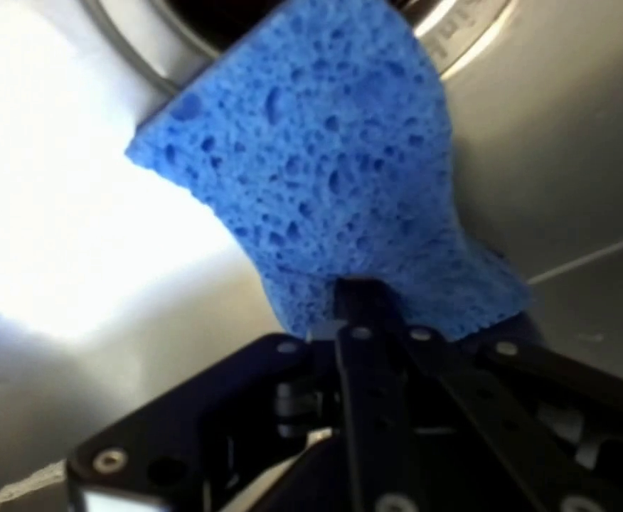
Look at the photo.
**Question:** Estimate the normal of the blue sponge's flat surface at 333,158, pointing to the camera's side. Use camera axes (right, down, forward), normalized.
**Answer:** [0.09, 0.48, -0.87]

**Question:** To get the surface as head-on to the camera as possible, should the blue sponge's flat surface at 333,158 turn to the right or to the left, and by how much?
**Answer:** turn it to the left by 8°

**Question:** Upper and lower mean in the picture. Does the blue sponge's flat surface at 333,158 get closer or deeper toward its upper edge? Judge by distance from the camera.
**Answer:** closer

